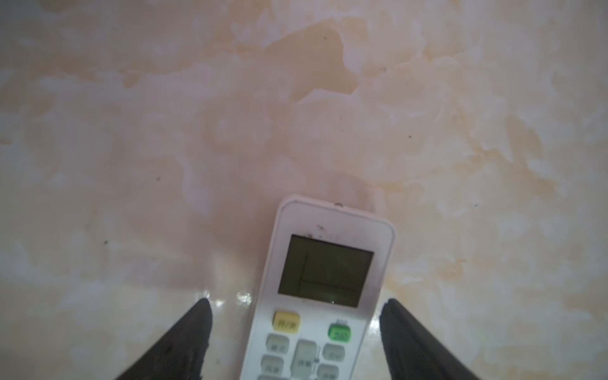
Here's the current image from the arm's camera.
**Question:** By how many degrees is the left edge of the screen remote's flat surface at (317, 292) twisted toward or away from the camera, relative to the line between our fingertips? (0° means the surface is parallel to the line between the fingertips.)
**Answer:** 7 degrees toward

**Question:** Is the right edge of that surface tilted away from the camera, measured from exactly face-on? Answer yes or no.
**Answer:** yes

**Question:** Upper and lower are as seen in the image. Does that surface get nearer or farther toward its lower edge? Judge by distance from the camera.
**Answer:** farther

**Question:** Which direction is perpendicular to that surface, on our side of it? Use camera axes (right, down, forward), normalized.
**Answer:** (0.17, 0.17, -0.97)

